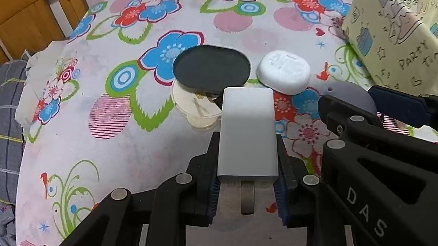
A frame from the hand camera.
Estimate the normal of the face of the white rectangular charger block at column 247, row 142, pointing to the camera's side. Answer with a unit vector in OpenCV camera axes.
x=-0.09, y=-0.47, z=-0.88
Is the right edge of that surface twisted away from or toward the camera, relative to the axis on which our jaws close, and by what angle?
0°
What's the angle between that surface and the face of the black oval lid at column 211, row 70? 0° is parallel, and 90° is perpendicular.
1°
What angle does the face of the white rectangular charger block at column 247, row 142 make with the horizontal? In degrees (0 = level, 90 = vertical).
1°
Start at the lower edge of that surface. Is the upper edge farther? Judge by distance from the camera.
yep
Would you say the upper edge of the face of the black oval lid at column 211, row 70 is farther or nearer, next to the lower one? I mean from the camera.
farther
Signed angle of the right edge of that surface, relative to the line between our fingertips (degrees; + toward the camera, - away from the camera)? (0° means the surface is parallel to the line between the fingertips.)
1
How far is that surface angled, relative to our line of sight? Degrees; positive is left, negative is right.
10
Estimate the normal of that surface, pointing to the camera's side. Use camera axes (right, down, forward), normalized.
x=-0.11, y=-0.47, z=-0.87
